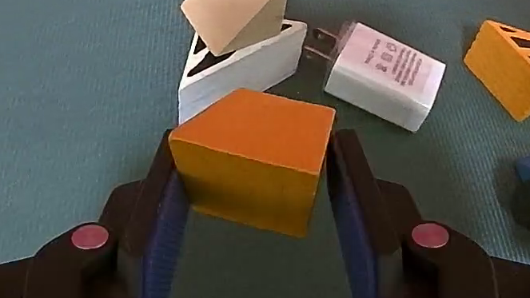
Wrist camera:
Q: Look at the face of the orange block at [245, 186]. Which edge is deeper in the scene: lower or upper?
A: Lower
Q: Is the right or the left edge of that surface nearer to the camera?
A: Right
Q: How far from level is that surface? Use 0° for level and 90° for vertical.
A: 80°
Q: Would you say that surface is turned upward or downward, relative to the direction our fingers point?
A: Down
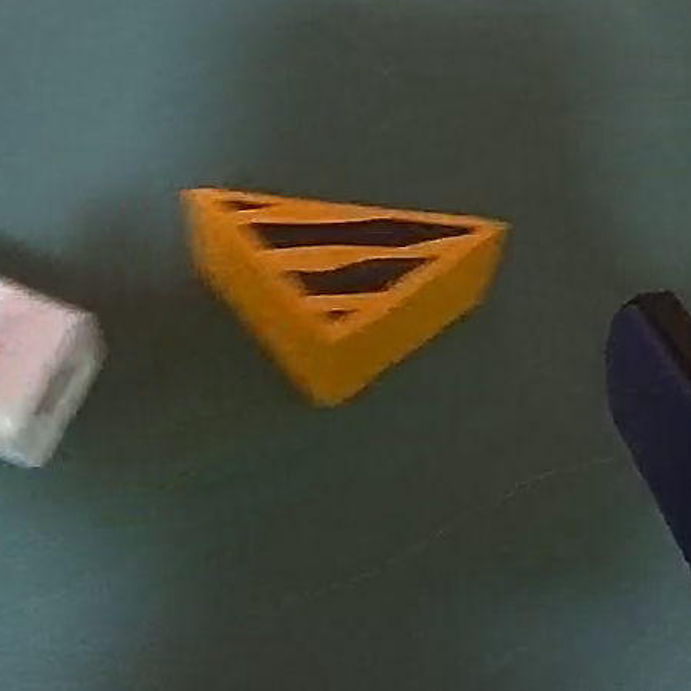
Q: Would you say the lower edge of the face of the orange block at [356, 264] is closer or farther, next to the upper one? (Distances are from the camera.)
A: Closer
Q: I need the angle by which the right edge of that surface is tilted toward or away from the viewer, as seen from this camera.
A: Away by 5°
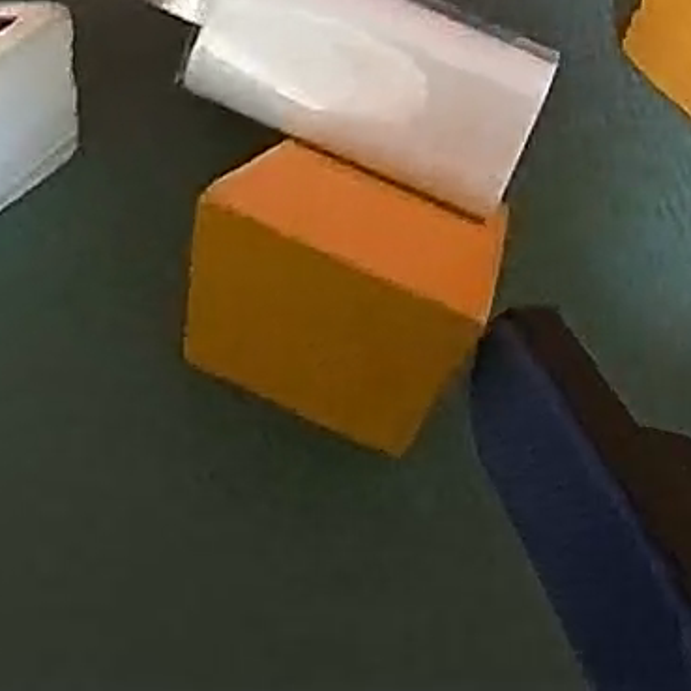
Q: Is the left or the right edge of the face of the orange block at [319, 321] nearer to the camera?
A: Right
